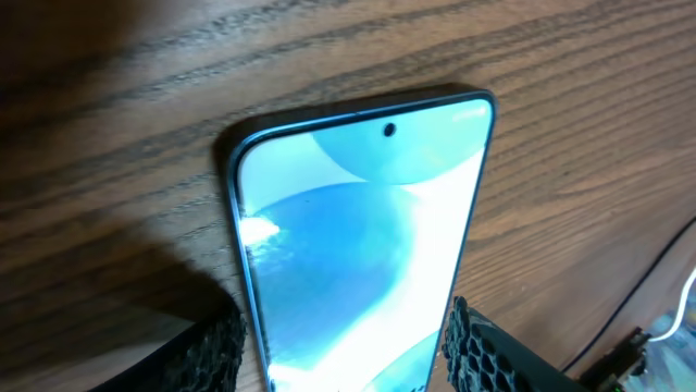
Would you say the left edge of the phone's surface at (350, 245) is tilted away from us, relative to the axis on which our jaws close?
no

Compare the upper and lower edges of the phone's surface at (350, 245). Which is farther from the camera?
lower

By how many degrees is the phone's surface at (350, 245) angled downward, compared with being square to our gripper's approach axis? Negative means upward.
7

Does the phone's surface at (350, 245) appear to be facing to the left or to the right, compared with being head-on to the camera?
right

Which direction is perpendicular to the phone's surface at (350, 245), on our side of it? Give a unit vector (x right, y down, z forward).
[0.48, 0.48, -0.74]

